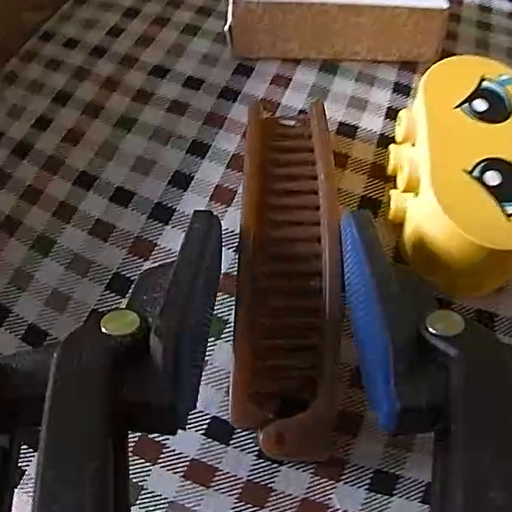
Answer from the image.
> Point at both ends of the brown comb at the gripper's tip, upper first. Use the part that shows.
(288, 101) and (287, 461)
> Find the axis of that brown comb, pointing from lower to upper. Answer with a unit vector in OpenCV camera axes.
(0.03, -0.95, 0.31)
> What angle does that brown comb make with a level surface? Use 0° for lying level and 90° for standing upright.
5 degrees
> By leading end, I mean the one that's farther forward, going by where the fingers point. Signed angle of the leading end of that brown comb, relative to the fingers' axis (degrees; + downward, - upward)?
-39
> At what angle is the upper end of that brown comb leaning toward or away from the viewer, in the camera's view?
17 degrees away from the viewer
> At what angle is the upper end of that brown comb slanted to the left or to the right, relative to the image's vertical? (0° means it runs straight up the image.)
0 degrees
